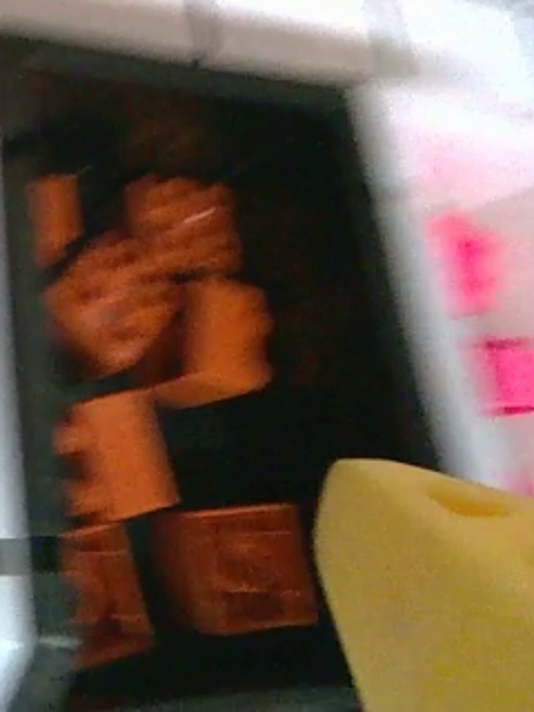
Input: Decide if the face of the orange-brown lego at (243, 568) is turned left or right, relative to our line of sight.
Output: Right
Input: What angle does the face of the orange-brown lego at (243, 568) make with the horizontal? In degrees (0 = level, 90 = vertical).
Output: 3 degrees
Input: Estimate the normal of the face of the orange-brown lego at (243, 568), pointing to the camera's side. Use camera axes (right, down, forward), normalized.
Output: [0.58, -0.18, -0.79]
